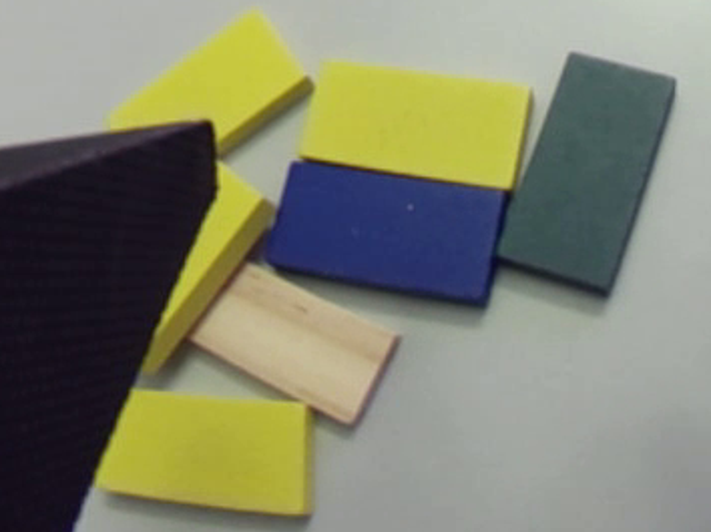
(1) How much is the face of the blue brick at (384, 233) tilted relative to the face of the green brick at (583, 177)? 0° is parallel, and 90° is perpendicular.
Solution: 2°.
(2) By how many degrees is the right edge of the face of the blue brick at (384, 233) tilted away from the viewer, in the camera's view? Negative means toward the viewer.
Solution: -15
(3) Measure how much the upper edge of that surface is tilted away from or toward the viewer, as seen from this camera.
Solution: 13° away from the viewer.
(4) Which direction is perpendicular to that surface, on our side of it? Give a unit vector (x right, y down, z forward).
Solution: x=-0.28, y=-0.19, z=-0.94
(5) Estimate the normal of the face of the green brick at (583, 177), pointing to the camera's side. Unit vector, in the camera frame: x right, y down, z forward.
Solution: x=-0.24, y=-0.20, z=-0.95
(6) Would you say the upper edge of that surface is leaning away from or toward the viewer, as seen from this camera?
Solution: Away from the viewer.
